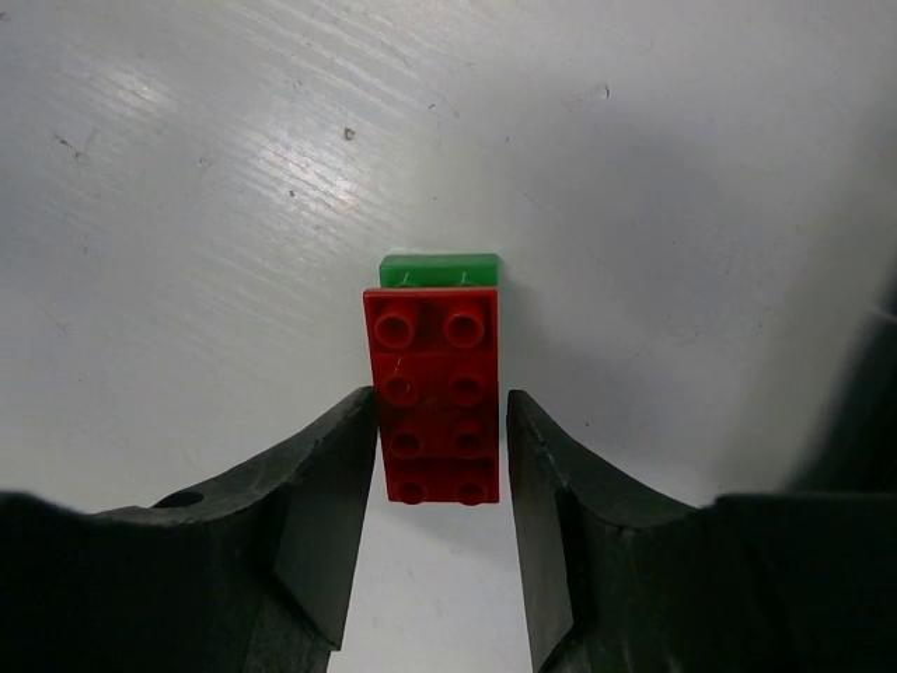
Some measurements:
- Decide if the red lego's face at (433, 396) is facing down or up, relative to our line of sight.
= Down
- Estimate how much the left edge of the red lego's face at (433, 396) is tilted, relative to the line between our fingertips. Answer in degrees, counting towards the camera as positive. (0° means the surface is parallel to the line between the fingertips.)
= -1
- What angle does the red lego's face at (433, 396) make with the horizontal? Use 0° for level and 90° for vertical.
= 2°
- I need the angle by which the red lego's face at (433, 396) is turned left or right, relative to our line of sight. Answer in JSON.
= {"direction": "left", "degrees": 5}
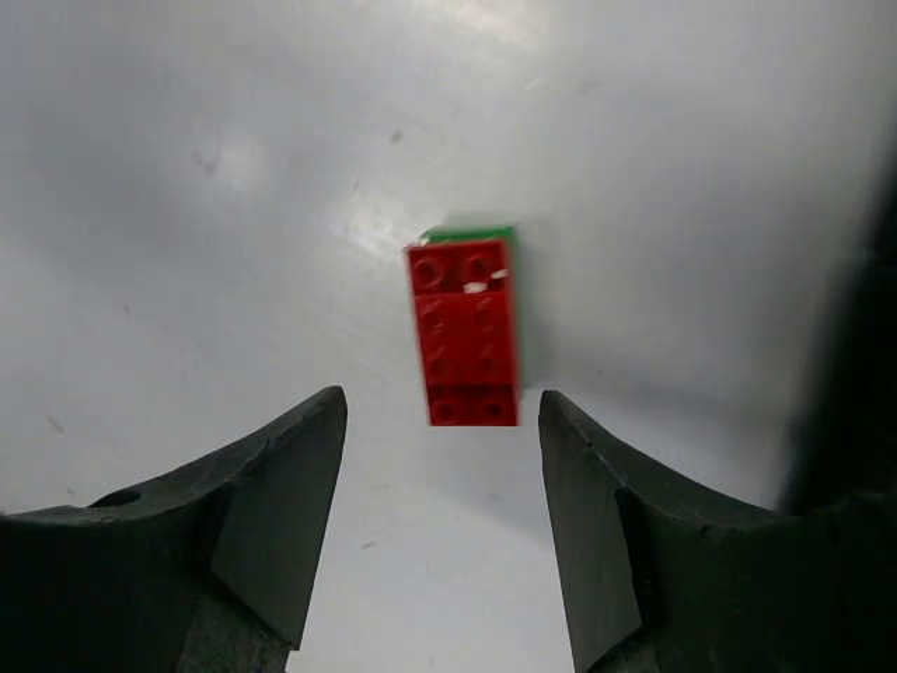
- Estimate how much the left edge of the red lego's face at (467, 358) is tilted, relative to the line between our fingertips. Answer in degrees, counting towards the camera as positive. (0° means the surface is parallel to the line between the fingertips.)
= -7
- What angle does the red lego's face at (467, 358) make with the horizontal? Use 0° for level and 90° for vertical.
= 4°
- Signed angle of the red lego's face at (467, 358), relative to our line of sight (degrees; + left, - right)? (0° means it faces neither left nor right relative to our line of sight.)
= 8
